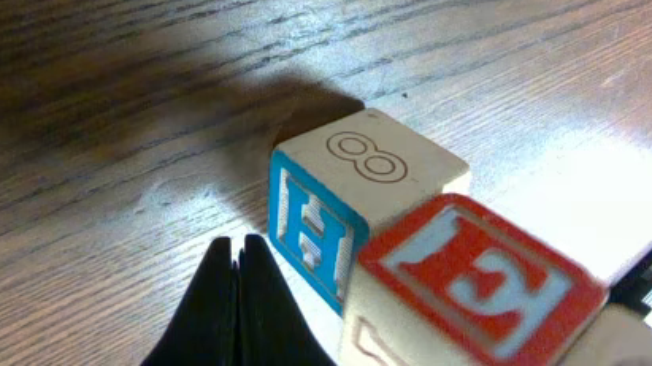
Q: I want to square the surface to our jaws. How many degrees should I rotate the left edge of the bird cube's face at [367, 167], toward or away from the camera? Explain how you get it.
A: Normal (right, down, forward): (0.10, -0.76, -0.64)
Line between the fingertips: (0.99, -0.01, 0.16)
Result: 0°
